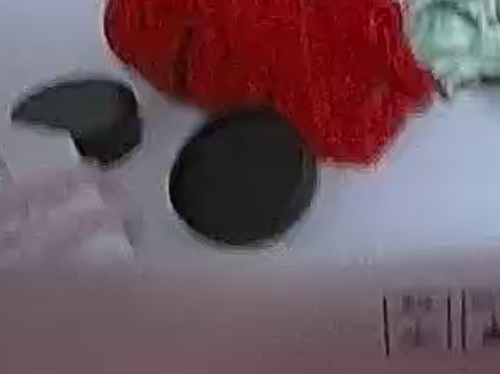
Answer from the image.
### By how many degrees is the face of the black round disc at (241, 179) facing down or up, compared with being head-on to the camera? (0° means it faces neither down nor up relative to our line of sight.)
up by 13°

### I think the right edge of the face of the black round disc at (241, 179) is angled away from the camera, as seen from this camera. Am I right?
no

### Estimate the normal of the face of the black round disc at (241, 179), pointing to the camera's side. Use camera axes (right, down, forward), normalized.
x=-0.31, y=-0.21, z=-0.93

